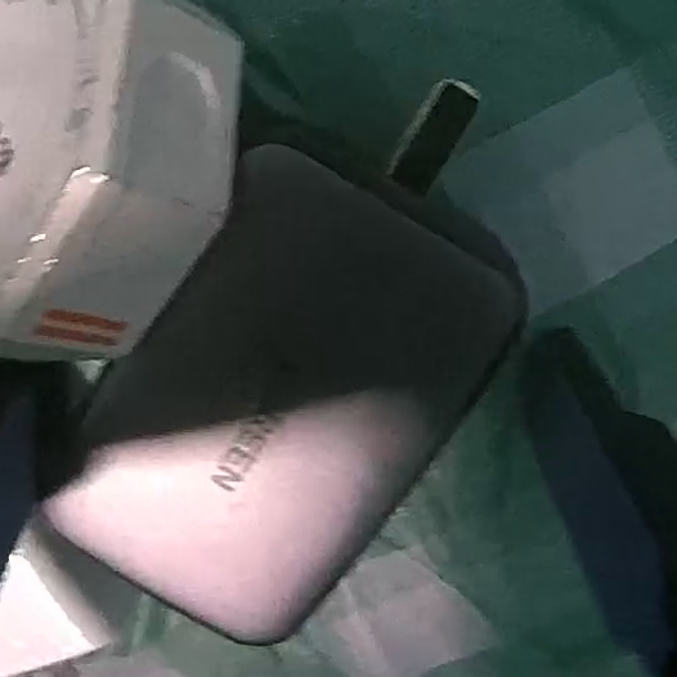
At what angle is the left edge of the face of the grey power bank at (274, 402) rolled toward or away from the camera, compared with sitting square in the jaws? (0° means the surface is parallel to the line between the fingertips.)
away by 4°
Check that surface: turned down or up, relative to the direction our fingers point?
up
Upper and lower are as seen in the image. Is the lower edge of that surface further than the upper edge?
yes
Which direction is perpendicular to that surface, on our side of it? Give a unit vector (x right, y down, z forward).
(-0.01, 0.24, -0.97)
